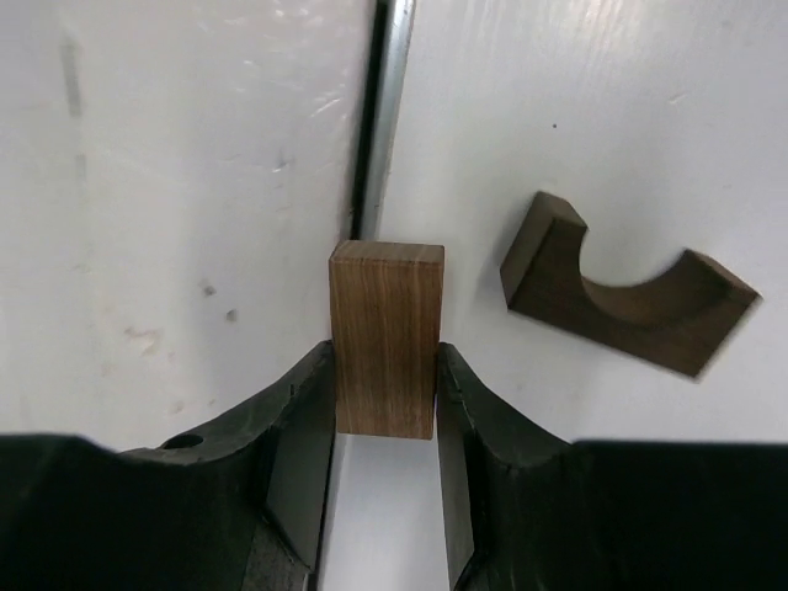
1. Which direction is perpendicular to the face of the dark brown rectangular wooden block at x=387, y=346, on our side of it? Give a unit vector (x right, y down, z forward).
x=-0.11, y=0.41, z=-0.91
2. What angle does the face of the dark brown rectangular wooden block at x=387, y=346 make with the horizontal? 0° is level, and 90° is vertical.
1 degree.
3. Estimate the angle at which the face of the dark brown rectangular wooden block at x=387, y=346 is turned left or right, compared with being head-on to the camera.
Left by 8 degrees.
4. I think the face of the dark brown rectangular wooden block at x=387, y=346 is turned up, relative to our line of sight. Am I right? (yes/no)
No.
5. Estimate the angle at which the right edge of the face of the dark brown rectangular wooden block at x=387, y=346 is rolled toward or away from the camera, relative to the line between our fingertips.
Toward the camera by 4 degrees.
